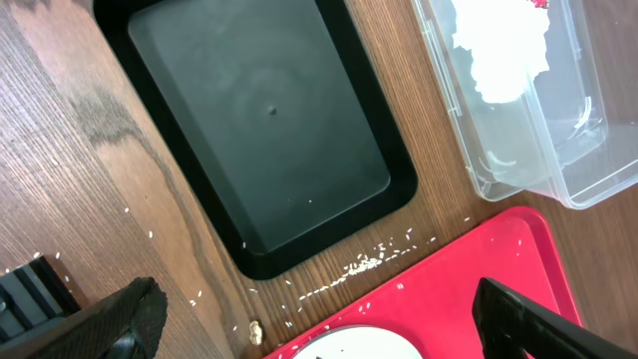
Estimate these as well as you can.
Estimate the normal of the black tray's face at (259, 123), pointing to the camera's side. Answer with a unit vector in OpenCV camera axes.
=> x=0.21, y=0.11, z=-0.97
